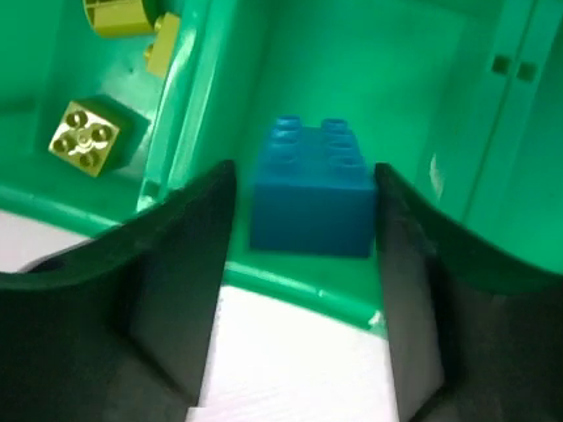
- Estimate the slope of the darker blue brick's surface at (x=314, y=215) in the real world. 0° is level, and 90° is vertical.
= 12°
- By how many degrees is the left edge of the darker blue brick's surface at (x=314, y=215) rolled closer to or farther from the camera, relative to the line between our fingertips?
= 0°
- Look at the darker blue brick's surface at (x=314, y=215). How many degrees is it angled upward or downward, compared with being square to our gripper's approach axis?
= Up by 33°
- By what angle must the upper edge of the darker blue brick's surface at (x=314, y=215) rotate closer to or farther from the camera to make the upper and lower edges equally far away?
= Turn it farther from the camera by 29°
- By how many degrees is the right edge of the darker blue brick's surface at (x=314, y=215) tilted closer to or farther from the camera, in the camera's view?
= Closer by 1°
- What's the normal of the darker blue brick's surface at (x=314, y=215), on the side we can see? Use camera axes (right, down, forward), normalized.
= [-0.07, 0.47, -0.88]
